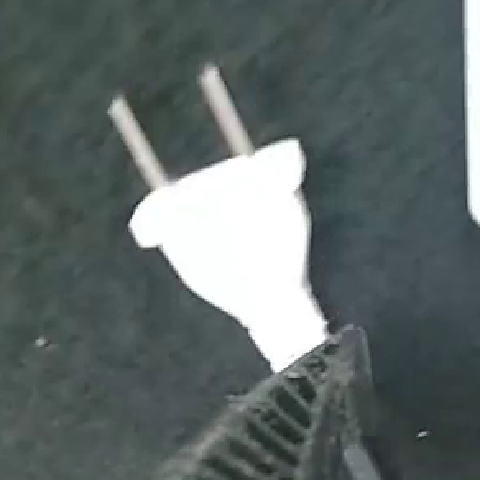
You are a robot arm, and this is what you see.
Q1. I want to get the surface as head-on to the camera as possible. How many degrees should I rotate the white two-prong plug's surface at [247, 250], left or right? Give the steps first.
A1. Normal (right, down, forward): [-0.09, 0.34, -0.94]
Result: Turn it 5 degrees right.

